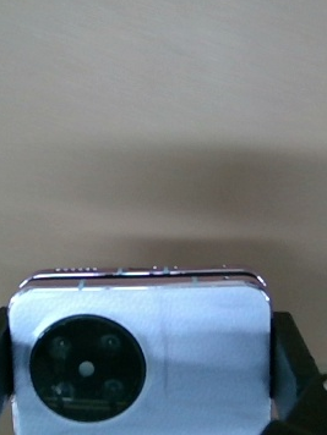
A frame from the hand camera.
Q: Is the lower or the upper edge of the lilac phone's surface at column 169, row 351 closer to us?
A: upper
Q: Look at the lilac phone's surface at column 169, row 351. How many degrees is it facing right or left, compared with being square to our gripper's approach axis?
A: 3° right
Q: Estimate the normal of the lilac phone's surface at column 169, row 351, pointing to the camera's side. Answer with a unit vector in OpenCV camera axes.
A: (0.02, 0.21, -0.98)
